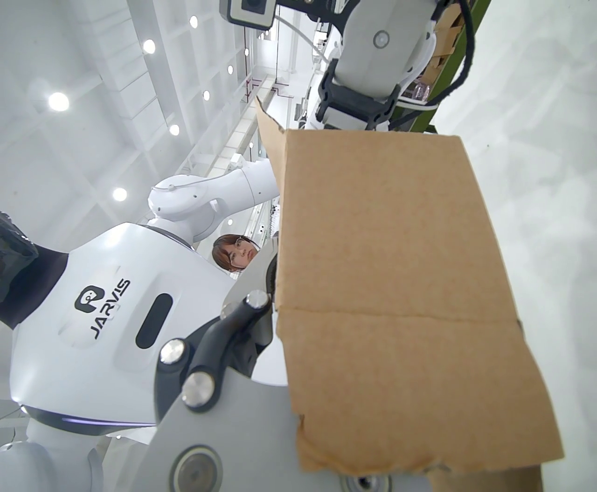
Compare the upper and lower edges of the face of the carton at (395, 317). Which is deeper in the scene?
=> Upper
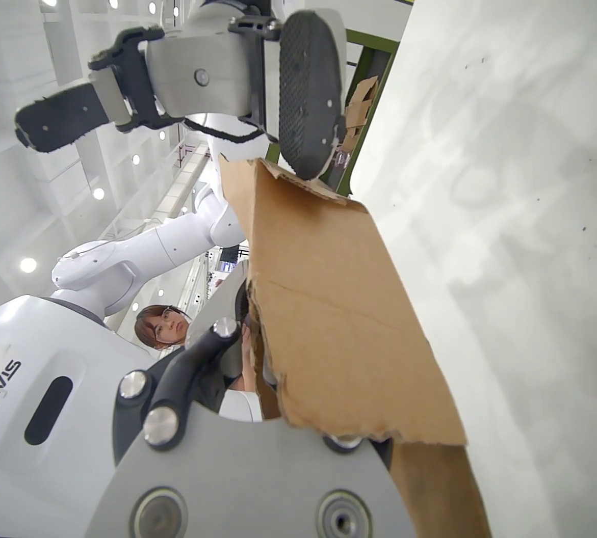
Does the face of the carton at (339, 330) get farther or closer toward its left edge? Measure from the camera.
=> Closer
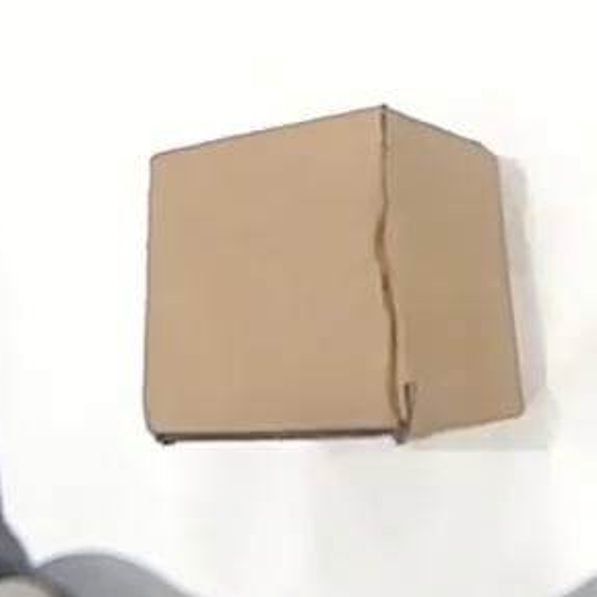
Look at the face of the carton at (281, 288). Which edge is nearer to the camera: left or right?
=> Right
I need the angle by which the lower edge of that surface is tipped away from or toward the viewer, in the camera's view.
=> Toward by 5 degrees
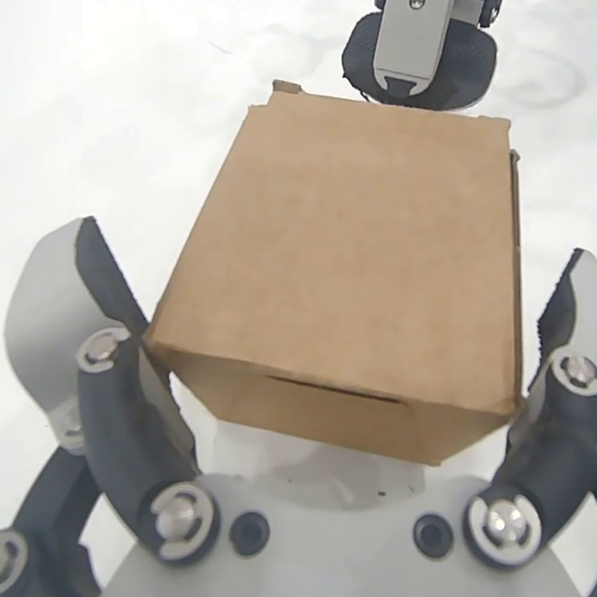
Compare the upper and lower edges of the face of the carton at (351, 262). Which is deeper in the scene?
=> Upper
